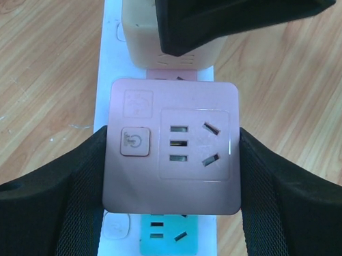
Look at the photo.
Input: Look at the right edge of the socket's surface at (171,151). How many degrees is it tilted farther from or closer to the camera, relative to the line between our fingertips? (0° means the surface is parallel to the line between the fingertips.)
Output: 2° farther
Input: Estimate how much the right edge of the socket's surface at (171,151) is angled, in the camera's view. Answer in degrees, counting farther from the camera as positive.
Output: 1
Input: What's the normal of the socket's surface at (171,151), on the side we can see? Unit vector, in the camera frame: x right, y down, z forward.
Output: [0.02, -0.15, -0.99]
